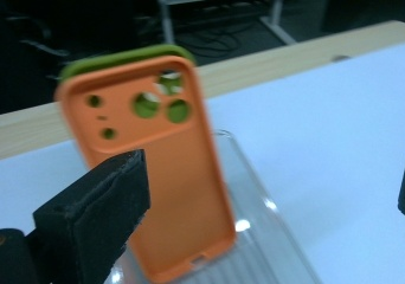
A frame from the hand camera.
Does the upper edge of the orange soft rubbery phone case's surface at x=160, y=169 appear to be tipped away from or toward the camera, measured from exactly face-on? toward the camera
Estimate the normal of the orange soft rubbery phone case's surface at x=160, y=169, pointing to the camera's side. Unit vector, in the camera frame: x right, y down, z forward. (0.26, 0.26, -0.93)
